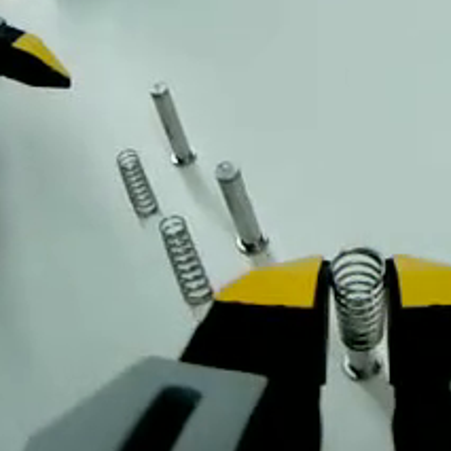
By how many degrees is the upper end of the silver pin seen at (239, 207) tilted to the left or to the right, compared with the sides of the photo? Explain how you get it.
Ends: upper (224, 161); lower (256, 253)
Result: left by 19 degrees
